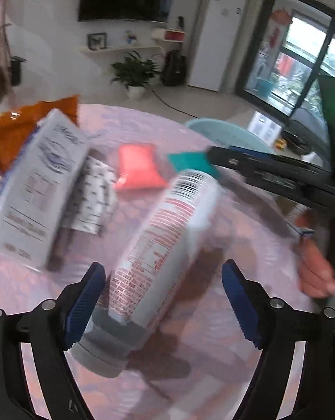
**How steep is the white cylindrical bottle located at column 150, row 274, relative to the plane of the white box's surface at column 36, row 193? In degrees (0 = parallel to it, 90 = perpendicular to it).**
18 deg

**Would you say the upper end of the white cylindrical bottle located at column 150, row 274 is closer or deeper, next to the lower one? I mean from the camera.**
Deeper

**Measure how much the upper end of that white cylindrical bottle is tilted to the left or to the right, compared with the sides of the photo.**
To the right by 30 deg

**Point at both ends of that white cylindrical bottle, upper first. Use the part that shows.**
column 206, row 173 and column 92, row 371

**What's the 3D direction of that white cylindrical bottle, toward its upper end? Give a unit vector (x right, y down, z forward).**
[0.47, -0.78, 0.41]

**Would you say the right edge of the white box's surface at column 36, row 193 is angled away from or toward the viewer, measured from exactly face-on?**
Away from the viewer

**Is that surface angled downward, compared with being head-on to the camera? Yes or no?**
No

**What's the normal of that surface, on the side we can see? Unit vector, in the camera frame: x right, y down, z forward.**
[0.90, -0.08, -0.42]

